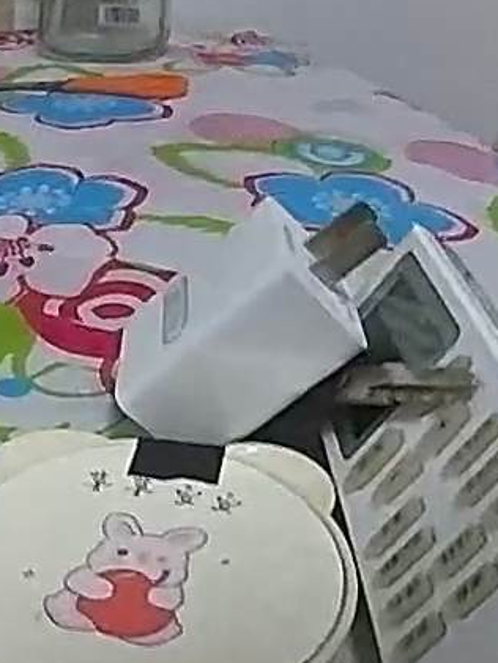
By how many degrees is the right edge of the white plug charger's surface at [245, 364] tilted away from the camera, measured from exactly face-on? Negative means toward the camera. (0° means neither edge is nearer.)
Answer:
1
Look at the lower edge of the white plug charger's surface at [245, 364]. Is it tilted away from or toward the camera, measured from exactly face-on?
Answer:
Away.
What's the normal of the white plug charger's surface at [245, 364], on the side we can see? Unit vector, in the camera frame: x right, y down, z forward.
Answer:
[0.03, 0.38, -0.92]
